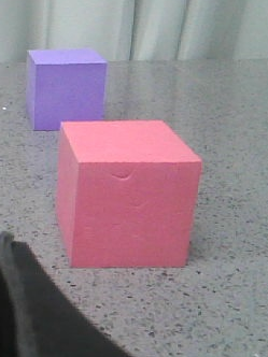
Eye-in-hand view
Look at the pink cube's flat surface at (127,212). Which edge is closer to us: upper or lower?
the upper edge
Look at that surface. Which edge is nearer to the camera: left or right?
the left edge
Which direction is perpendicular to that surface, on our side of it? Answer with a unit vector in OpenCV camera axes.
x=0.23, y=0.43, z=-0.87
